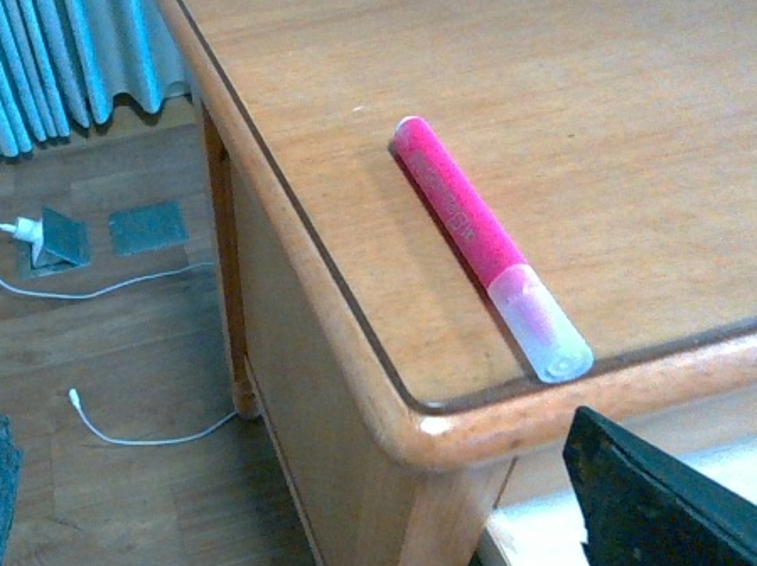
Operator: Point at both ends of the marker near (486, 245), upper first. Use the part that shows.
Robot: (402, 120) and (574, 378)
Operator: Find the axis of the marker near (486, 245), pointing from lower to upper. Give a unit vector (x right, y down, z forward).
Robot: x=-0.31, y=-0.67, z=0.67
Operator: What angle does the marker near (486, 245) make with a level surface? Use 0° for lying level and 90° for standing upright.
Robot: 1°
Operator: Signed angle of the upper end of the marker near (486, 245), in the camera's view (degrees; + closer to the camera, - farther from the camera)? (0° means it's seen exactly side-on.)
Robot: -43
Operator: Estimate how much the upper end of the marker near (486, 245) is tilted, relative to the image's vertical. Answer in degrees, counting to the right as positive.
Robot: -34
